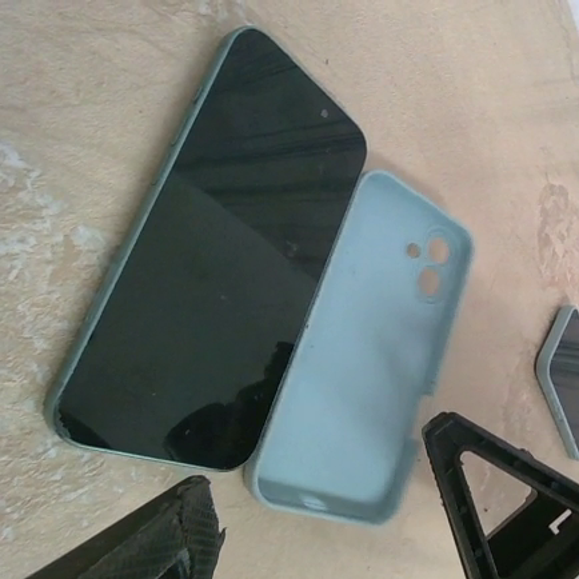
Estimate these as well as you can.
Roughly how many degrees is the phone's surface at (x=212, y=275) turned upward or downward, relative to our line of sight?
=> down by 3°
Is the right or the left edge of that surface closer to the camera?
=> left
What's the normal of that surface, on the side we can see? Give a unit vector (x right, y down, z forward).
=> [0.62, 0.06, -0.79]
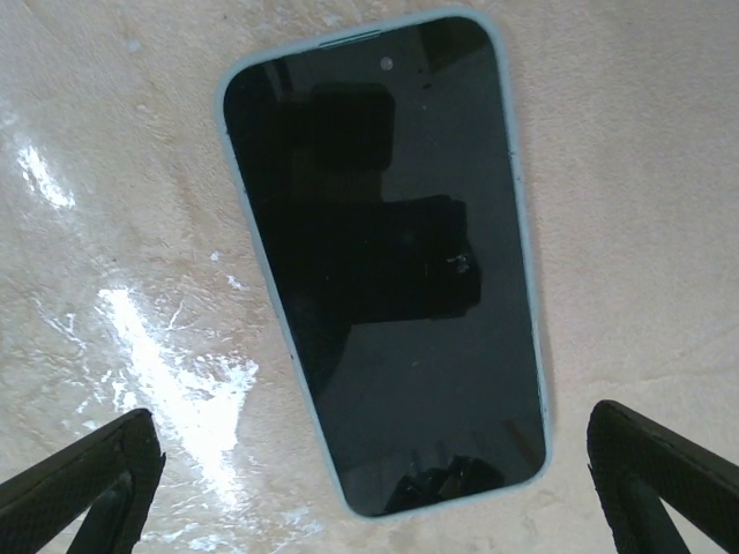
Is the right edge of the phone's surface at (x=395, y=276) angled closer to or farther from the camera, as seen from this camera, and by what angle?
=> farther by 7°
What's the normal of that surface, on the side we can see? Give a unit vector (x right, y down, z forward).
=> [0.07, 0.31, -0.95]
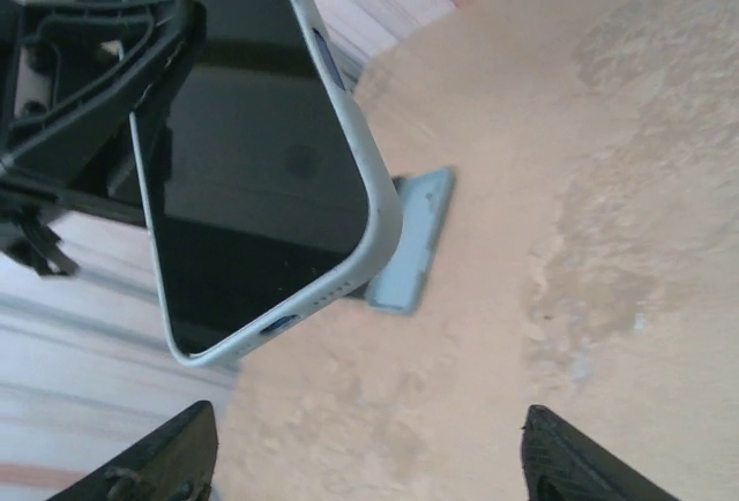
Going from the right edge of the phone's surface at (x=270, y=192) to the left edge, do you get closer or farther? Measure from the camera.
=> farther
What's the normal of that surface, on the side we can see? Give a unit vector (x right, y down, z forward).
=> [-0.57, -0.20, -0.80]
